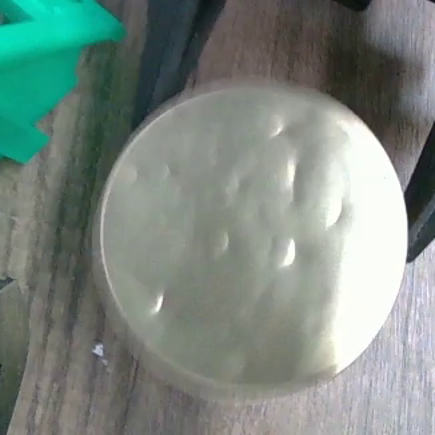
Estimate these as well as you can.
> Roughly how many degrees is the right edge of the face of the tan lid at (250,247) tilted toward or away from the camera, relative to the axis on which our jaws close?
away by 1 degree
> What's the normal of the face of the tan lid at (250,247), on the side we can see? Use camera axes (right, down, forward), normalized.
[-0.03, -0.05, -1.00]
